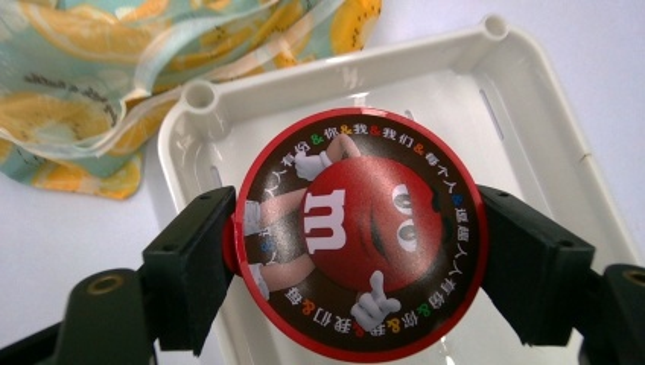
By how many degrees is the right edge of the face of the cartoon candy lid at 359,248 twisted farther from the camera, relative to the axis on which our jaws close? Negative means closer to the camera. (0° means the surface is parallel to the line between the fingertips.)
0
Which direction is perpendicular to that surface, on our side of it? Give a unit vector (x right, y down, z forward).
(0.01, -0.17, -0.99)
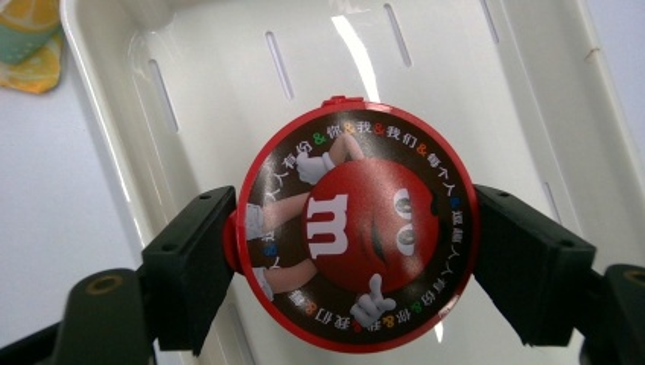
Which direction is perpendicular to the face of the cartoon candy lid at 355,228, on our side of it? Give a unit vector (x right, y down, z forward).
(0.06, -0.02, -1.00)
